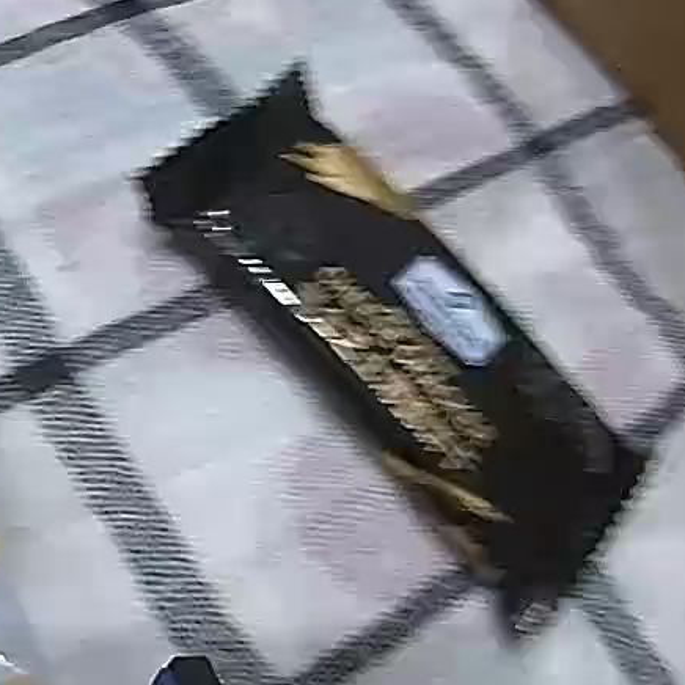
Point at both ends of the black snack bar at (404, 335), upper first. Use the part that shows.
(194, 119) and (595, 565)
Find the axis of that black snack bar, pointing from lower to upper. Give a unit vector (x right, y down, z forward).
[-0.67, -0.73, 0.11]
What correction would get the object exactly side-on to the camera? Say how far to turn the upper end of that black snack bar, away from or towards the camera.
Turn it 5° towards the camera
